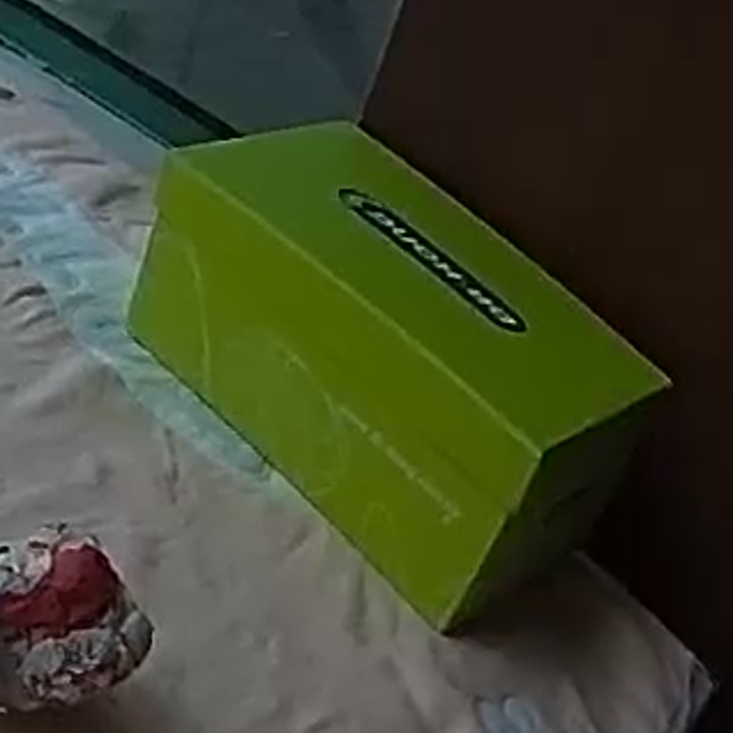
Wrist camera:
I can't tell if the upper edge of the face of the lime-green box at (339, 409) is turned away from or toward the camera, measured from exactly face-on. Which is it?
Toward.
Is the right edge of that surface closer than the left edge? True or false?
True.
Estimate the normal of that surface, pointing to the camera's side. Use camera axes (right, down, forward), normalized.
[-0.57, 0.18, -0.80]
